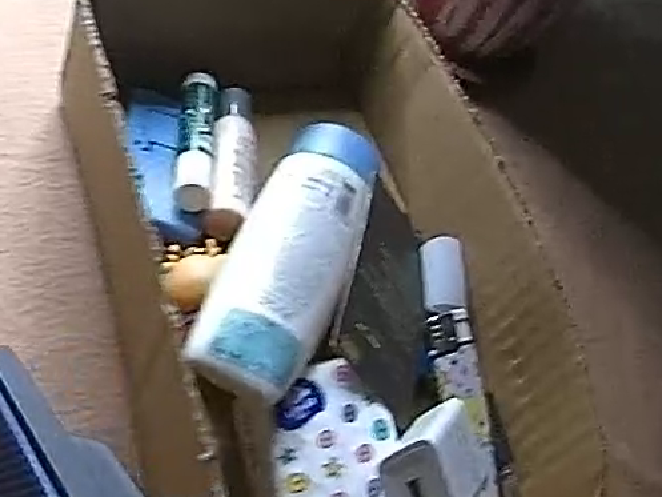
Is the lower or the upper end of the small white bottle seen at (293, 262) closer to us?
lower
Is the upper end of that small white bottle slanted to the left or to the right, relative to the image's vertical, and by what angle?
right by 25 degrees
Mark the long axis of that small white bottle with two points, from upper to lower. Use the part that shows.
(348, 128) and (227, 391)
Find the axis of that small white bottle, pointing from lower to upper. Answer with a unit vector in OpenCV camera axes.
x=0.27, y=-0.62, z=0.73
